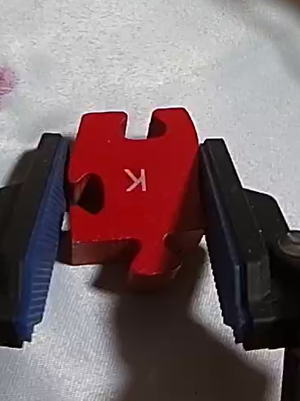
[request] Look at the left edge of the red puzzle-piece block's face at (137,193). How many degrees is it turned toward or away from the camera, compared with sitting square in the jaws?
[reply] 0°
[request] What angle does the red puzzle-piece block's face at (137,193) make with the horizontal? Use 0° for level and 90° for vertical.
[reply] 10°
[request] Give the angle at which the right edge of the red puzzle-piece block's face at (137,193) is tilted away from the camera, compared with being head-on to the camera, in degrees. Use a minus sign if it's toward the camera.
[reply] 2
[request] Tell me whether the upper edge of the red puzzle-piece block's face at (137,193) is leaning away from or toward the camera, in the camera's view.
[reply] away from the camera
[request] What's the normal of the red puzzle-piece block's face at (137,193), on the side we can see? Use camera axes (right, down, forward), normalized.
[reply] x=0.05, y=-0.38, z=-0.92
